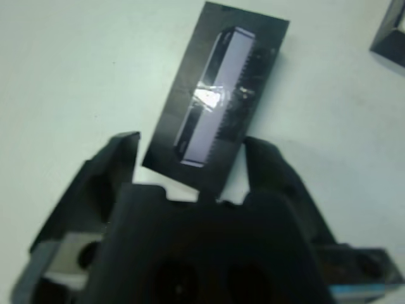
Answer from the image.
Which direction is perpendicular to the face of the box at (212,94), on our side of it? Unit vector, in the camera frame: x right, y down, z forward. x=-0.11, y=-0.07, z=-0.99
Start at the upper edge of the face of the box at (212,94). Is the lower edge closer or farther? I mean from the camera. closer
